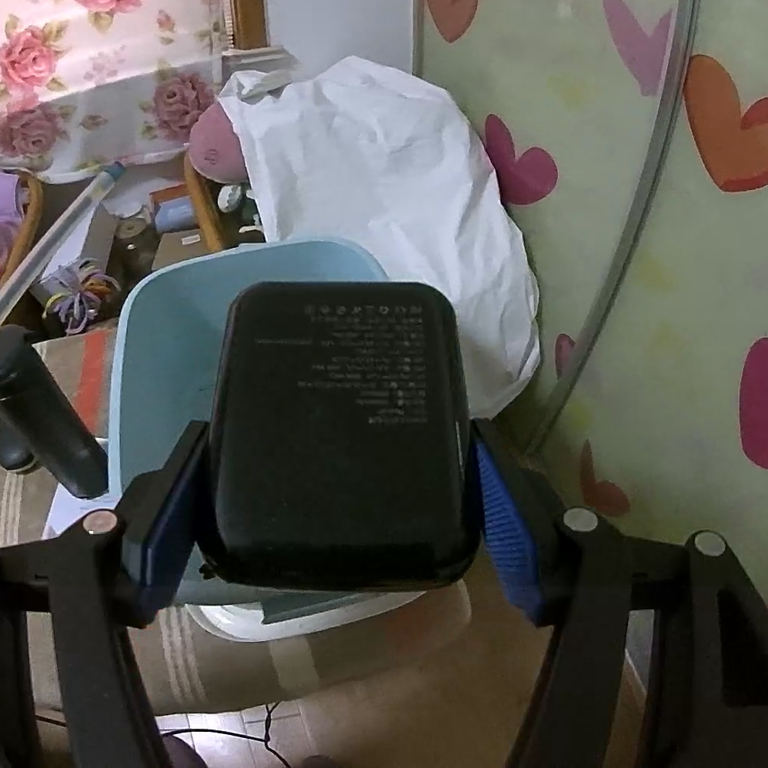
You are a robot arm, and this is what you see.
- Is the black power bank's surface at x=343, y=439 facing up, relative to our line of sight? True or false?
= true
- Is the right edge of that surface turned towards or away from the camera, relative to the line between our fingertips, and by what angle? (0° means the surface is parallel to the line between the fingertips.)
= 2° towards
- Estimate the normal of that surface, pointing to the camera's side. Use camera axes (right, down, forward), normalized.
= (0.05, -0.39, -0.92)
